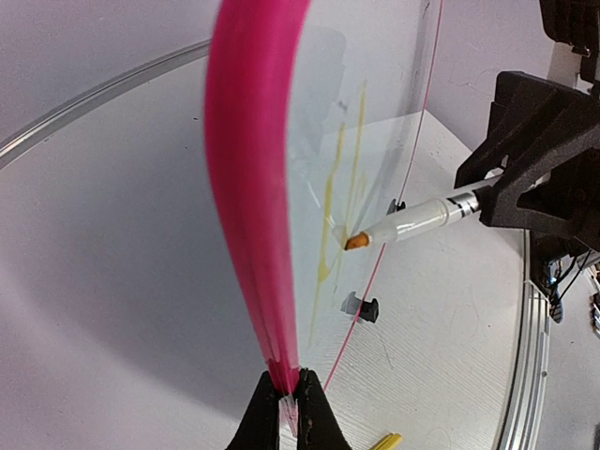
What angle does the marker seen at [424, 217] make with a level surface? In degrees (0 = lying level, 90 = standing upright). 18°
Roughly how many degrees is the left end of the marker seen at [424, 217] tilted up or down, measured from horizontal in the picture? down by 22°
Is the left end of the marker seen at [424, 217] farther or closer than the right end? closer
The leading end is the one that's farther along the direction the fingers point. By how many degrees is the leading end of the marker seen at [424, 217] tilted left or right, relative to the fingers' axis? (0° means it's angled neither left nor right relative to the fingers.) right by 71°
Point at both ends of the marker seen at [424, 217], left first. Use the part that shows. [345, 247] and [502, 185]
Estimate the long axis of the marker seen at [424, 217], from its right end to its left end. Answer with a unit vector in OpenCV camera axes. (-0.92, 0.30, -0.24)
